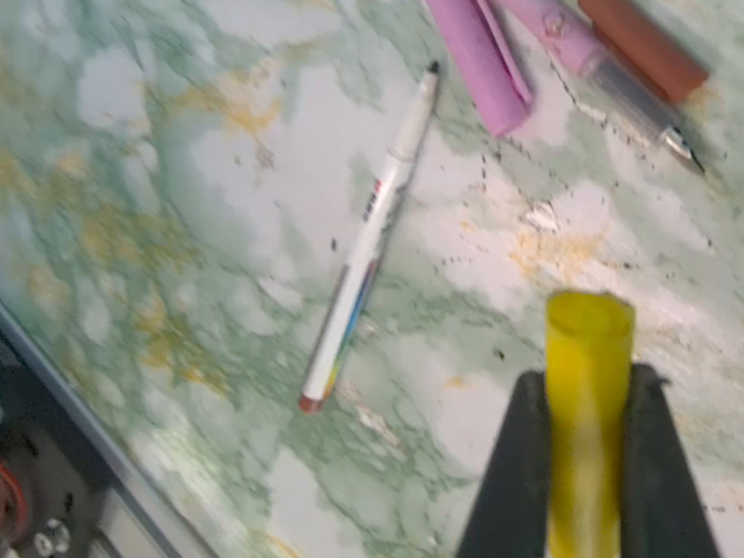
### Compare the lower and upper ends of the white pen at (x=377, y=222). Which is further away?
The lower end

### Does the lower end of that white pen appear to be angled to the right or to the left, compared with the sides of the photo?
To the left

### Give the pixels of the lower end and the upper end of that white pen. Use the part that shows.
(x=305, y=413) and (x=437, y=62)

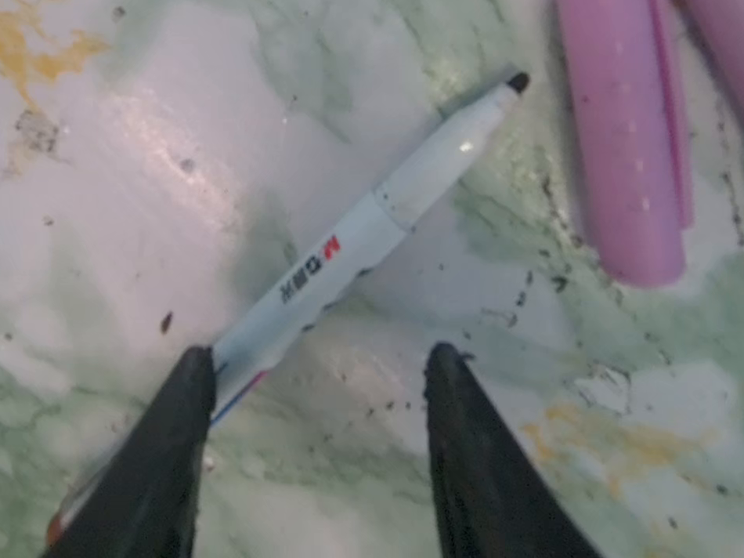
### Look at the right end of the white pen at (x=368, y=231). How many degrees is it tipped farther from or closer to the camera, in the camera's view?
18° closer to the camera

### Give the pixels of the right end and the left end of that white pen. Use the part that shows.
(x=527, y=76) and (x=197, y=401)

